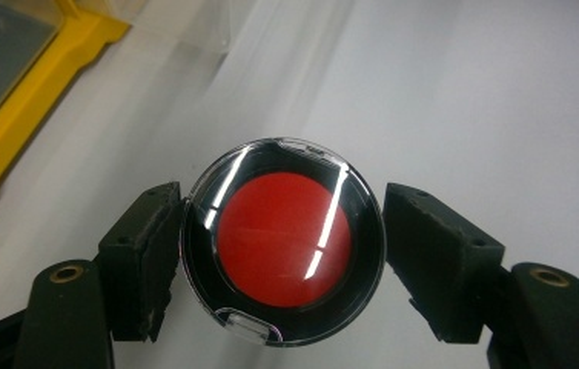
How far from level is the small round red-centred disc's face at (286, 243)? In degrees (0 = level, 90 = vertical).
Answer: 5°.
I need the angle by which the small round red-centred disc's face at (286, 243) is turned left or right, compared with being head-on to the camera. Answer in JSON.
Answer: {"direction": "right", "degrees": 5}
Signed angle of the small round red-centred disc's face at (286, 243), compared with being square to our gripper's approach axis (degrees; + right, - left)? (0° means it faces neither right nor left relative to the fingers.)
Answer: 0
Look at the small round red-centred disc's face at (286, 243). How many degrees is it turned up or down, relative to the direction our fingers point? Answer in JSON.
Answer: {"direction": "up", "degrees": 32}
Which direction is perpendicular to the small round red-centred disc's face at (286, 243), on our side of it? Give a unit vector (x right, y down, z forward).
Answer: (0.10, -0.25, -0.96)
